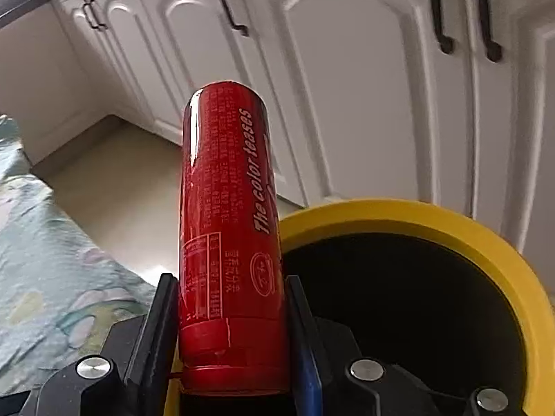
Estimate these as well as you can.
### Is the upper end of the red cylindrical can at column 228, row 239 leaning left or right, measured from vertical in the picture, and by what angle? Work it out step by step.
Ends: upper column 221, row 82; lower column 236, row 395
Result: Left by 3°.

